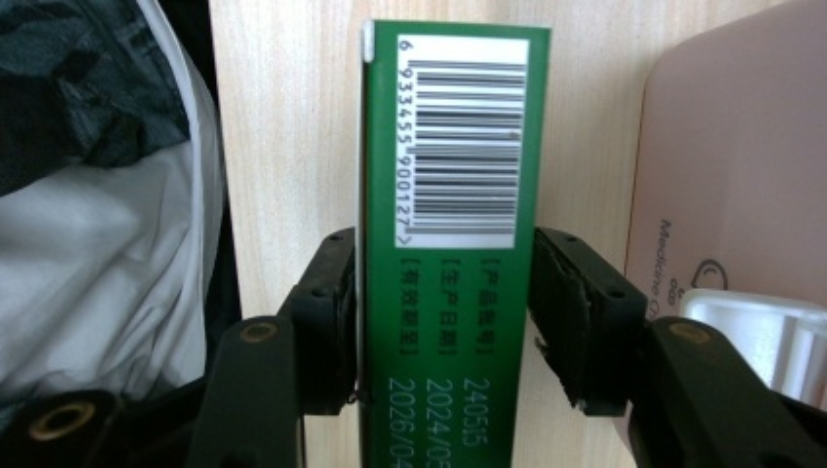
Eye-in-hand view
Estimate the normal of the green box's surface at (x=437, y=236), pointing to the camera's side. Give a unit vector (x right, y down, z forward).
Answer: x=0.06, y=0.25, z=-0.97
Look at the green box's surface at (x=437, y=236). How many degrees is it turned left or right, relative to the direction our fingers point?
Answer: Right by 3°.
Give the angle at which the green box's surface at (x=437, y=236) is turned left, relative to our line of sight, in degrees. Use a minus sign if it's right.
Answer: -7
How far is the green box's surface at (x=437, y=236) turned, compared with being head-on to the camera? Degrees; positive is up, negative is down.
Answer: -15
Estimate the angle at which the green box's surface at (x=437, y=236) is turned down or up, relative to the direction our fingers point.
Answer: Up by 4°.
